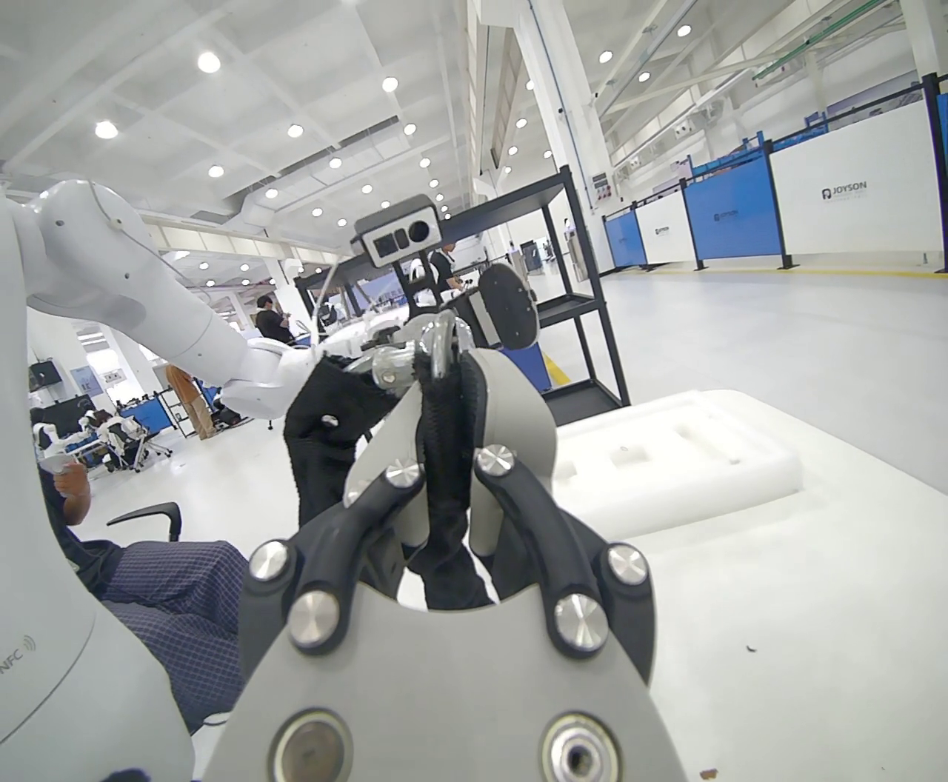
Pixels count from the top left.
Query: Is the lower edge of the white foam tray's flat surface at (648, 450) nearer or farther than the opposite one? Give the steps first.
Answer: Normal (right, down, forward): (-0.32, -0.90, -0.30)
Result: nearer
